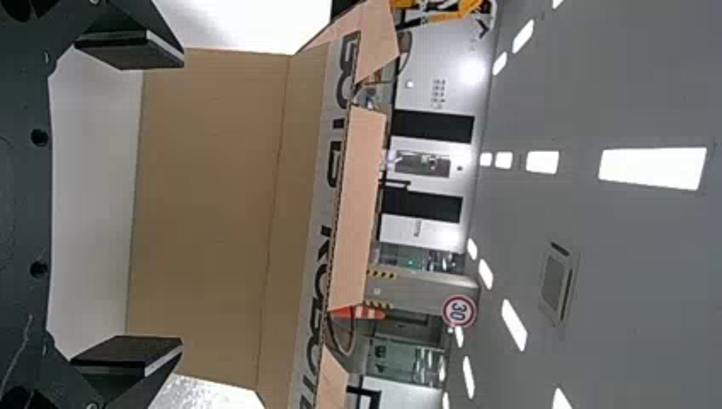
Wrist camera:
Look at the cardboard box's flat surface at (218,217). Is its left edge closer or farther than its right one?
Farther.
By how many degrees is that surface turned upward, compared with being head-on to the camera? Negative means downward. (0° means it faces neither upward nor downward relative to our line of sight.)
-7
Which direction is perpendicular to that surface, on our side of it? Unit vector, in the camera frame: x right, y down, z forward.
x=-0.09, y=0.08, z=-0.99
